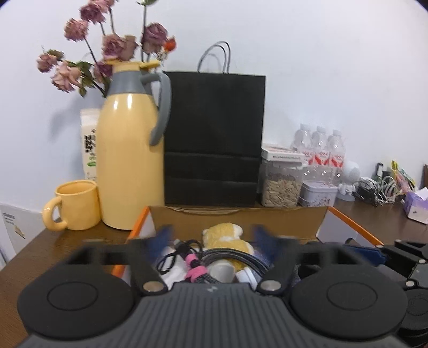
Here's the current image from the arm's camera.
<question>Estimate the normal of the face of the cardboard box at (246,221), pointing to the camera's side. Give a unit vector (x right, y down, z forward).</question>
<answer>x=0.11, y=0.25, z=-0.96</answer>
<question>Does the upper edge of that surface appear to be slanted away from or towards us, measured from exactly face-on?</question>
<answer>Towards</answer>
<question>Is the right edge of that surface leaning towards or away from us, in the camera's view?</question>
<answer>Away</answer>
